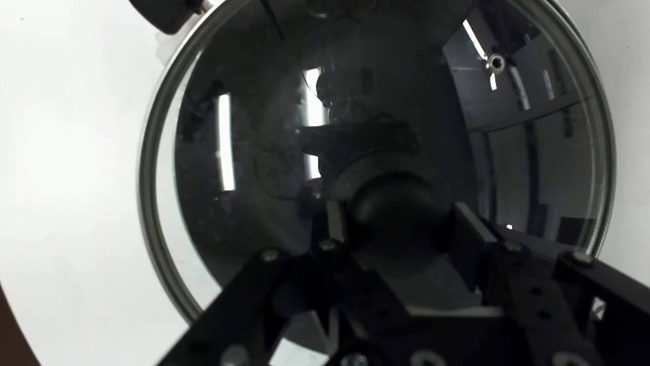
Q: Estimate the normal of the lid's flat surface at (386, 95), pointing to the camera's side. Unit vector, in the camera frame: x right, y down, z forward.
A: (0.04, 0.17, -0.98)
